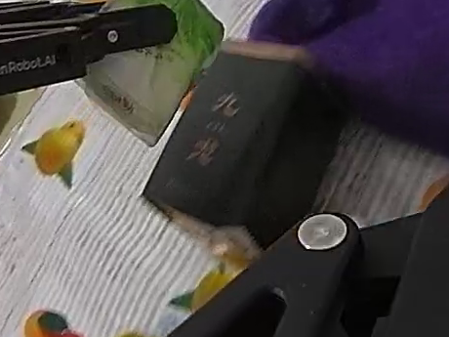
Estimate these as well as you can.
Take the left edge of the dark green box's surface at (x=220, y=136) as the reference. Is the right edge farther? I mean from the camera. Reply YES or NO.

NO

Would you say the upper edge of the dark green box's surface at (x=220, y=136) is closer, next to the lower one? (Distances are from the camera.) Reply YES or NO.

NO

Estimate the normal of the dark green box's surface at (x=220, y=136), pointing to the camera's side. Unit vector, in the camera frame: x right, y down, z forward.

[-0.54, -0.48, -0.69]

